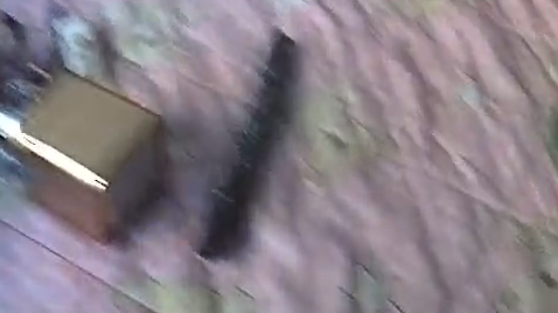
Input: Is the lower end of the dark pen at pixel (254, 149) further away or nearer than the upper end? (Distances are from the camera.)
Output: Nearer
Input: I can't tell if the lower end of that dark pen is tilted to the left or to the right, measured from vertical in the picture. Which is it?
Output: Left
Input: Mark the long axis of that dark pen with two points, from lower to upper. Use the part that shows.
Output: (209, 260) and (291, 34)
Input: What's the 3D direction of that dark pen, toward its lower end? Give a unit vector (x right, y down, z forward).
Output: (-0.26, 0.71, -0.66)
